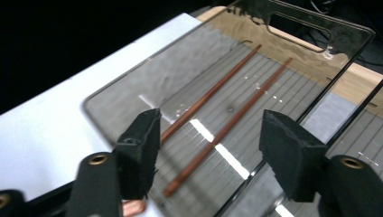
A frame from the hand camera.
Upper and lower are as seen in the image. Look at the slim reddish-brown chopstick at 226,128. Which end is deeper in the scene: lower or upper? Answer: upper
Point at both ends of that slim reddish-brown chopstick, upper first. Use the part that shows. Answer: 290,58 and 165,196
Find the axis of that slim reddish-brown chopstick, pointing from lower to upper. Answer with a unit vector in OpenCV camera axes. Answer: [0.68, -0.64, 0.35]
